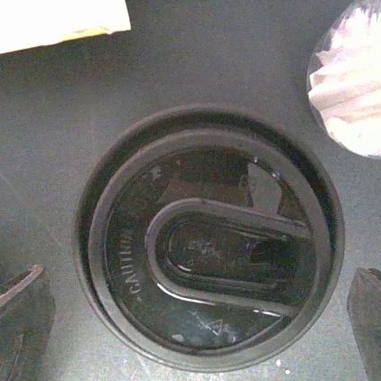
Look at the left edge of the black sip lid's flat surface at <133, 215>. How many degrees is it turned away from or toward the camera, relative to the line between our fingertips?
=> 0°.
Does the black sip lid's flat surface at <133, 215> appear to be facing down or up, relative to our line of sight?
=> Down.
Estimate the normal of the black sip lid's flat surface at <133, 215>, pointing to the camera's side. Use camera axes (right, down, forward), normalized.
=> x=-0.02, y=0.13, z=-0.99
